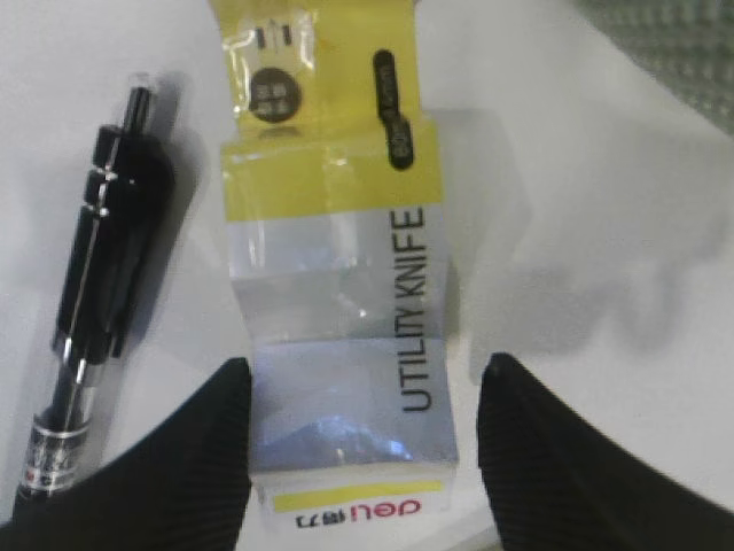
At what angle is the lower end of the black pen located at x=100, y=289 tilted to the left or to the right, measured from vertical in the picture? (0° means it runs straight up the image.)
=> 14 degrees left
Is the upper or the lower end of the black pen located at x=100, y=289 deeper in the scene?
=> lower
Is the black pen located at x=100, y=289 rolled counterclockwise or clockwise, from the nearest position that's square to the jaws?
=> CW
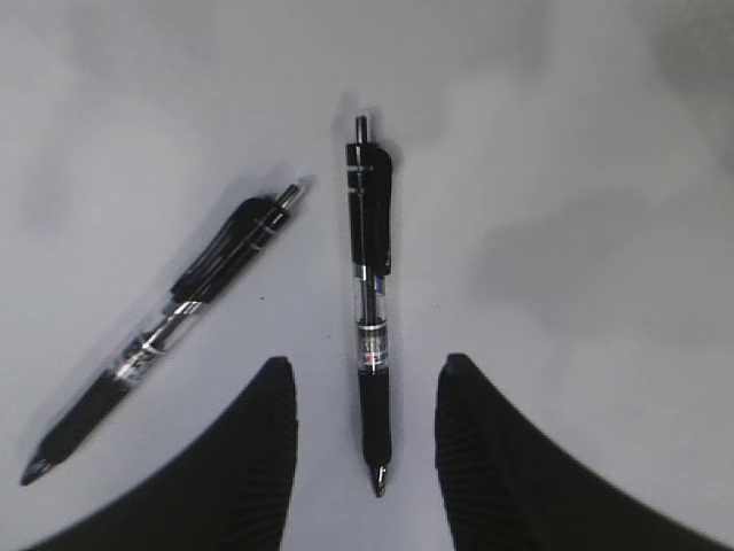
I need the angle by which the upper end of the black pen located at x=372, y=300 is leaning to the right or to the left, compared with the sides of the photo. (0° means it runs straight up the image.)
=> 1 degree left
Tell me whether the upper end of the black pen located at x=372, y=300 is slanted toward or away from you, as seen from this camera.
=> toward
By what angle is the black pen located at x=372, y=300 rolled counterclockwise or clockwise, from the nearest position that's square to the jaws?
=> 1 degree CCW
